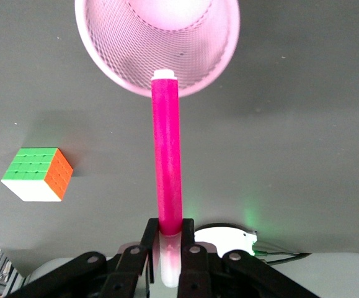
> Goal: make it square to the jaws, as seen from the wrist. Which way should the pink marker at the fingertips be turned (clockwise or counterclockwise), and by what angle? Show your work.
Ends: lower (170, 235); upper (164, 69)
Axis, upper to lower (right, down, forward): x=0.02, y=0.96, z=0.28
Fingers: x=0.03, y=-0.08, z=1.00
Result: 0°
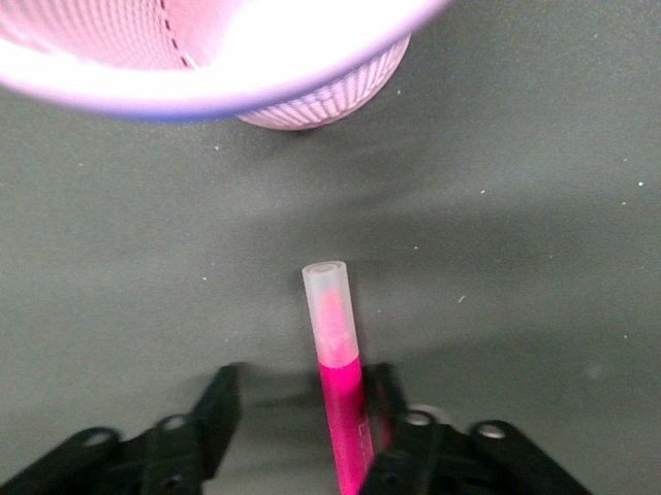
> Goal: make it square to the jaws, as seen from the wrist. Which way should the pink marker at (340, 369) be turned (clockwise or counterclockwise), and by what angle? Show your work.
Ends: lower (360, 493); upper (323, 262)
Axis, upper to lower (right, down, forward): x=0.15, y=0.97, z=0.19
Fingers: x=0.01, y=-0.08, z=1.00
Result: Turn it 8° clockwise
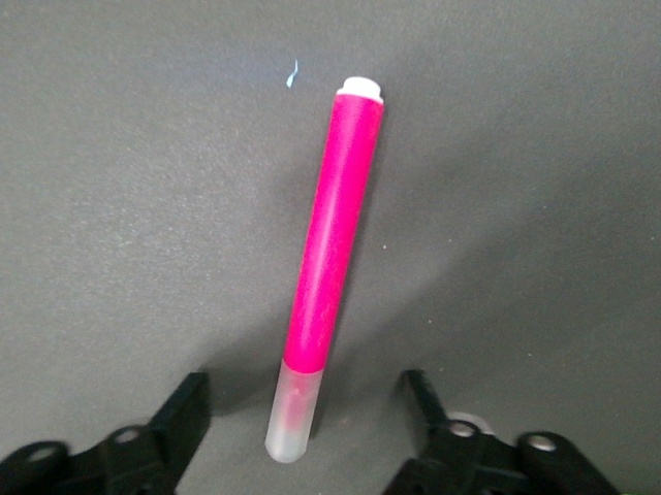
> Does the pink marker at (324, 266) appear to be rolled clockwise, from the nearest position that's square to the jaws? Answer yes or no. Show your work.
Ends: lower (283, 462); upper (363, 78)
Axis, upper to lower (right, down, forward): x=-0.20, y=0.96, z=0.17
Fingers: x=0.01, y=-0.08, z=1.00
Result: Yes
